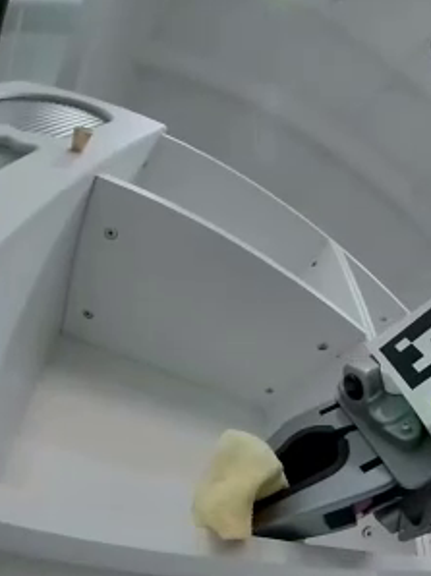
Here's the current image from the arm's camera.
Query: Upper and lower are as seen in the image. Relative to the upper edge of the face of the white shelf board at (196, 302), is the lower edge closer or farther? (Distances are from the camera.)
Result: farther
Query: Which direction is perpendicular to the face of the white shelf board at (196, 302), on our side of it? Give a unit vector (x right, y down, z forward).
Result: x=-0.07, y=0.53, z=-0.85
